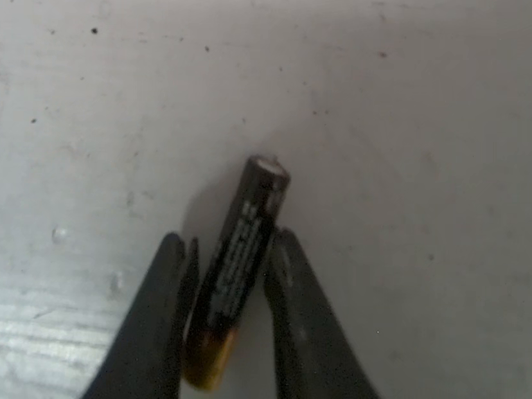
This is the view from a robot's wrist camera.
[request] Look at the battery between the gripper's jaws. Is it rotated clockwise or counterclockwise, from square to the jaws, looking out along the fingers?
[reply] CW
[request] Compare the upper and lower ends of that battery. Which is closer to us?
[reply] upper
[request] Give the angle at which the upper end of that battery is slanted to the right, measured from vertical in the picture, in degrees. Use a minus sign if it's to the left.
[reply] 20
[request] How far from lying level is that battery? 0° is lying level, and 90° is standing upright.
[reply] 2 degrees
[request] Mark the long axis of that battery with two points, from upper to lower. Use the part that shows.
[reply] (273,157) and (192,385)
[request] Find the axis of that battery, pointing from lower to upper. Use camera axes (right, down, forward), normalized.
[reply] [0.37, -0.88, -0.28]
